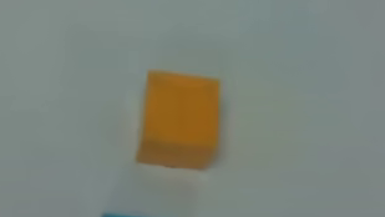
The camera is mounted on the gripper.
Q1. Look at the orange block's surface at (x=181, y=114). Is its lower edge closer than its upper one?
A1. Yes

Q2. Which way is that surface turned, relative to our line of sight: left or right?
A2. Right

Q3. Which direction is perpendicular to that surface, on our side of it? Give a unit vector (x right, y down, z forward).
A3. x=0.23, y=-0.39, z=-0.89

